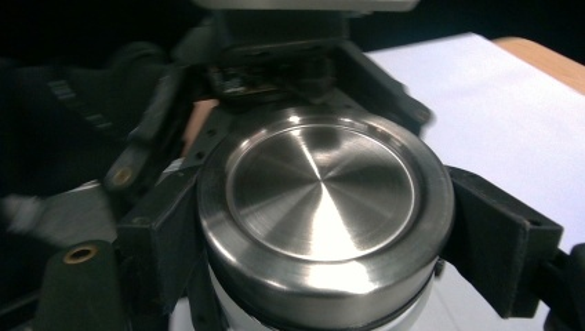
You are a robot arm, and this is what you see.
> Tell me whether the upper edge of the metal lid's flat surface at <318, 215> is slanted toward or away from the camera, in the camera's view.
Away.
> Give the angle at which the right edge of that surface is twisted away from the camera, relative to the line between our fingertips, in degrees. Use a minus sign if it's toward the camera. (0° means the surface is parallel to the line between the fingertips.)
-1
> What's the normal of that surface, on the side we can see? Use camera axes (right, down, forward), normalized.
x=0.00, y=-0.64, z=-0.76
